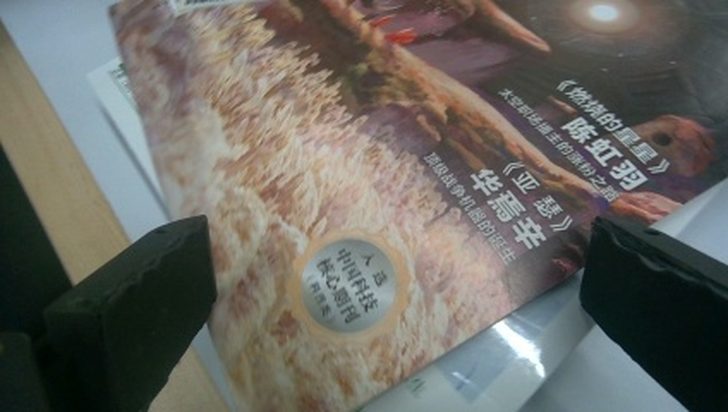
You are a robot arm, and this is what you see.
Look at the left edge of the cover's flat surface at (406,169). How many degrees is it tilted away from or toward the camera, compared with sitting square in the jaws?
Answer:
Away from the camera by 6°
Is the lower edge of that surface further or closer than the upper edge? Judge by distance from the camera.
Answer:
Closer
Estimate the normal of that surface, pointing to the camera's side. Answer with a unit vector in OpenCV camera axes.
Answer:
[-0.09, -0.42, -0.90]
